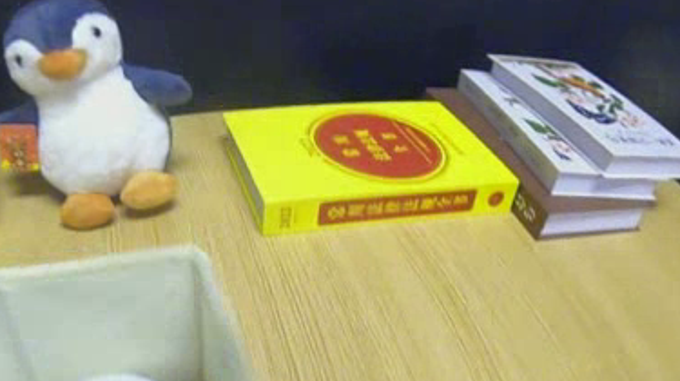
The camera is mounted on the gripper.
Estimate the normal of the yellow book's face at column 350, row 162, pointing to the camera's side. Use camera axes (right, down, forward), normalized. (0.14, -0.79, -0.59)
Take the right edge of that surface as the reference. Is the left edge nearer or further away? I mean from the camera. Nearer
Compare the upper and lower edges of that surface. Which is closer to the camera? The lower edge
